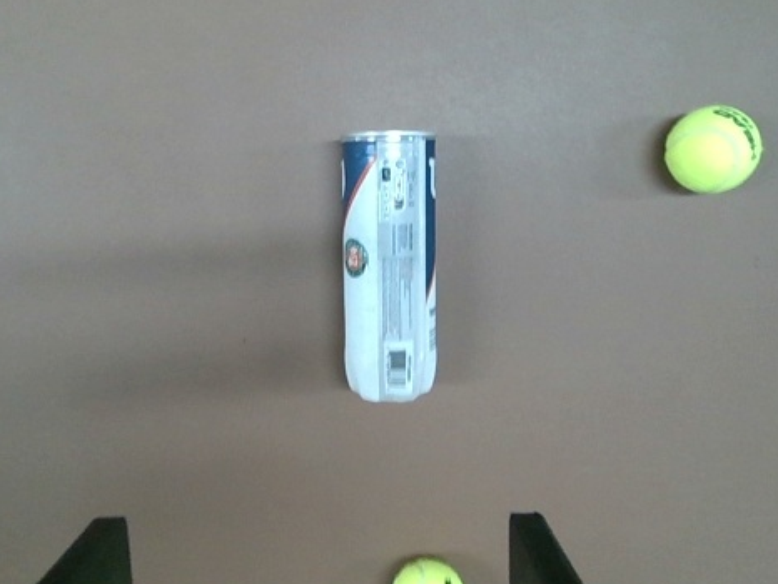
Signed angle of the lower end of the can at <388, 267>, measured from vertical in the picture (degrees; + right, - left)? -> 0
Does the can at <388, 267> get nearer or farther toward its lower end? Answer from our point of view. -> farther
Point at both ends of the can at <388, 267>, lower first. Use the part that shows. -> <389, 401> and <388, 131>
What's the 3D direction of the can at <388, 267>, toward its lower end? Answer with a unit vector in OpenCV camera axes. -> (0.00, 0.98, 0.17)
